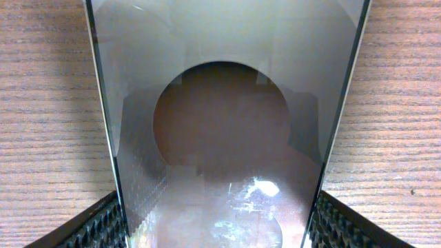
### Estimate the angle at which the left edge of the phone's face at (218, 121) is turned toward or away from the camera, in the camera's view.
1° toward the camera.

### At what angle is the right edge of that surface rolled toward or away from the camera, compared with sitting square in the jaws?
2° away from the camera.

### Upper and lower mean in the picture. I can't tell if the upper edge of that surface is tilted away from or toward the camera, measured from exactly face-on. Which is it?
Toward the camera.

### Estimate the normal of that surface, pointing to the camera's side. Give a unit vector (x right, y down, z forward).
(0.02, 0.35, -0.94)

